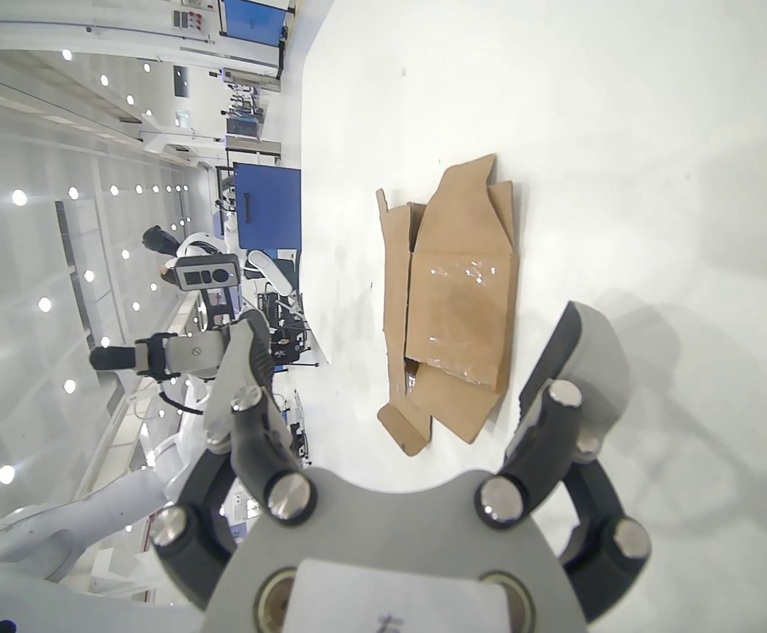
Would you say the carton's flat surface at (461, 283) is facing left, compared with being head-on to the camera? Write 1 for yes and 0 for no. 1
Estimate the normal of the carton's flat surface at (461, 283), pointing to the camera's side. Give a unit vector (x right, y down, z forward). (-0.80, 0.06, -0.60)
